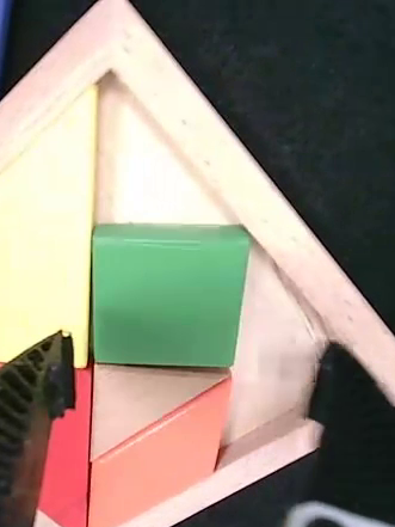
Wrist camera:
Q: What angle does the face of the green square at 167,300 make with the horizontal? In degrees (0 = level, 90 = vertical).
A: 2 degrees
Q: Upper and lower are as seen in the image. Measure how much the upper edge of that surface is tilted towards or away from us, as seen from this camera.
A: towards by 29 degrees
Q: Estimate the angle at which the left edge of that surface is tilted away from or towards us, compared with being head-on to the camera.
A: towards by 1 degree
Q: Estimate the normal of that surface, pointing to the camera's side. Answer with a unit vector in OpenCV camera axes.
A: x=0.07, y=0.43, z=-0.90
